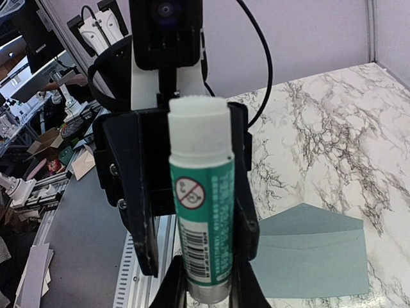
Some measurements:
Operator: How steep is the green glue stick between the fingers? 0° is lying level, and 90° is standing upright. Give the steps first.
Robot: Ends: lower (x=208, y=304); upper (x=198, y=96)
Axis, upper to lower (right, down, forward): [0.04, 0.95, 0.31]
Up: [-0.35, -0.67, -0.65]
Result: 59 degrees
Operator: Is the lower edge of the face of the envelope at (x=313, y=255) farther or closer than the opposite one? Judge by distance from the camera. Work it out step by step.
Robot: Normal (right, down, forward): [-0.34, -0.67, -0.65]
Result: closer
